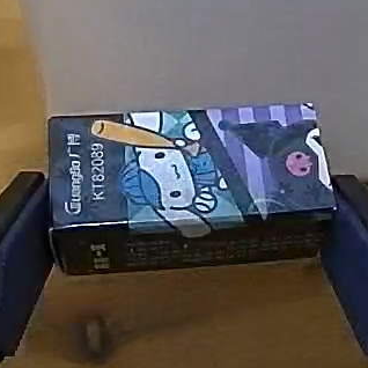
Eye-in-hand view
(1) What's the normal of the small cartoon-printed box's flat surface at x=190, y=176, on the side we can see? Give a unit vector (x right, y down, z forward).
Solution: (0.00, -0.53, -0.85)
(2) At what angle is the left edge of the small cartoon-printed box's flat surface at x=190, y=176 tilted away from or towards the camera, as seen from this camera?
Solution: 0°
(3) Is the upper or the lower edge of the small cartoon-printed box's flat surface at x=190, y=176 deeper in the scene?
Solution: upper
